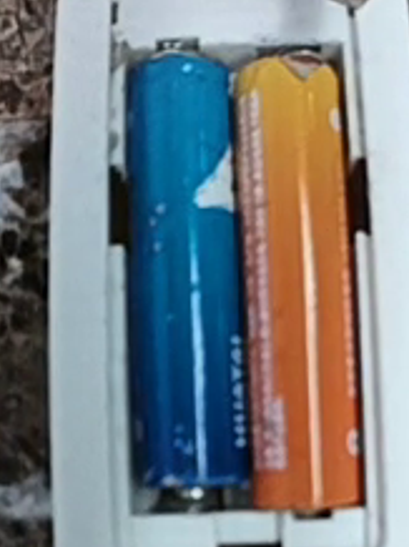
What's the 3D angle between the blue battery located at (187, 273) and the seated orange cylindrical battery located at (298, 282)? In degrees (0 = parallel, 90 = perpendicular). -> 1 deg.
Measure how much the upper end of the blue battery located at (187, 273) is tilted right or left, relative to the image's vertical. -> 3 deg left.
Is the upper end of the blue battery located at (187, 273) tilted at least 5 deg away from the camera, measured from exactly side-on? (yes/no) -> Yes.
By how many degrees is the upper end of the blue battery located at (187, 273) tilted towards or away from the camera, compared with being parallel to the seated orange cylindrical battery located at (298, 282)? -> 0 deg.
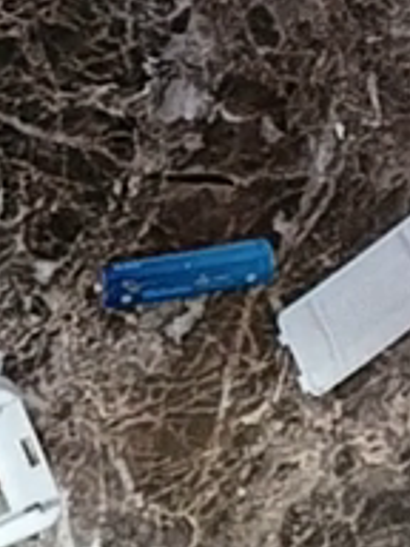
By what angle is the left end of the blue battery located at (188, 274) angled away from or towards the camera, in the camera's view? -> 15 deg towards.
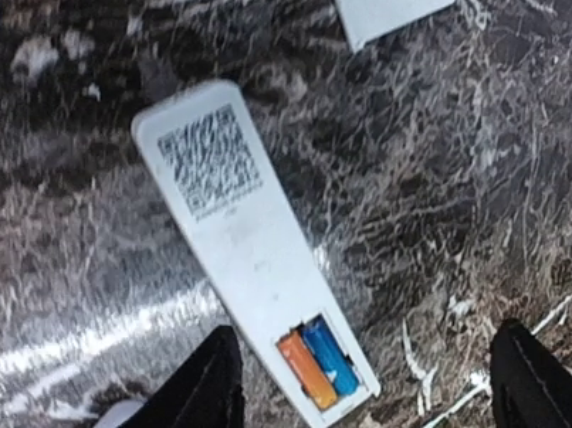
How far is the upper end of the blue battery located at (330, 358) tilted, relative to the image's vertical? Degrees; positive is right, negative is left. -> -31
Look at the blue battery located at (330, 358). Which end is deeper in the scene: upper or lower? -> Lower.
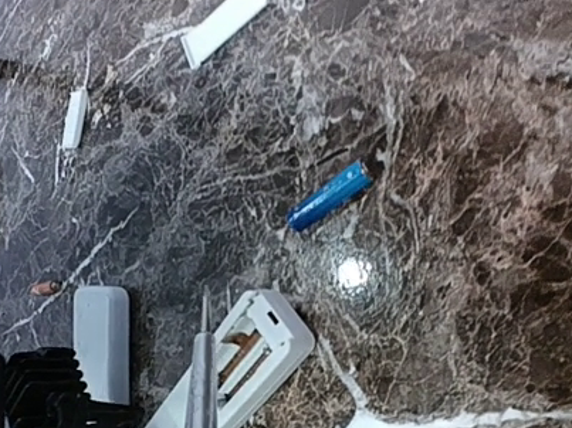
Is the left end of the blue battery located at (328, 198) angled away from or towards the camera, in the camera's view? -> Away.
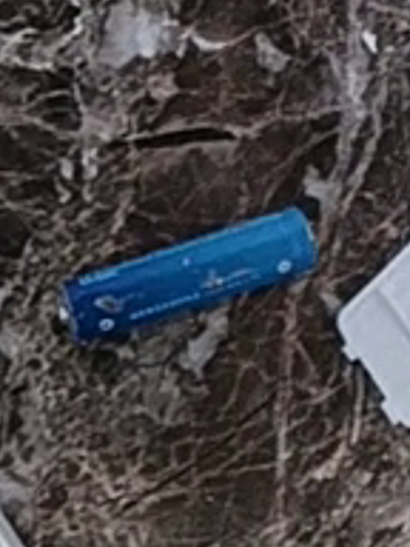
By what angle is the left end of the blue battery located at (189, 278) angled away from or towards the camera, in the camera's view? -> 11 deg towards.
